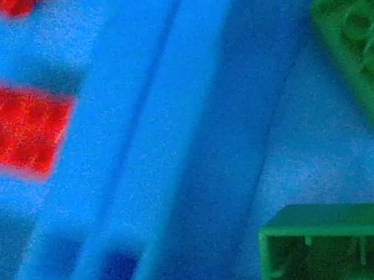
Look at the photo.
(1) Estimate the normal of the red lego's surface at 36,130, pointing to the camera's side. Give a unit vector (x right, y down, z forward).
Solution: (-0.27, -0.13, -0.95)
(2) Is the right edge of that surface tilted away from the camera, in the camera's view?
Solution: No
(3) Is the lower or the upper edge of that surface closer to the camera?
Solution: The lower edge
